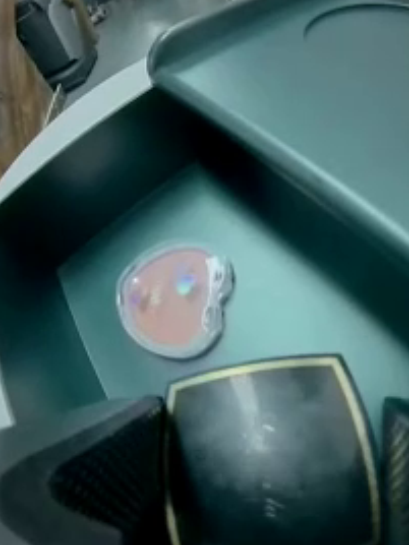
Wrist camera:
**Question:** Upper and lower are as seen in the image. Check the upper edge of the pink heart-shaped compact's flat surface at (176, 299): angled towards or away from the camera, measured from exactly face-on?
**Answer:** away

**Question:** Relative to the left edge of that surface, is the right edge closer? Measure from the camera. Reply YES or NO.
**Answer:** YES

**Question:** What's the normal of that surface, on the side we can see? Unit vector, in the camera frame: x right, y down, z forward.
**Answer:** x=-0.32, y=-0.31, z=-0.90

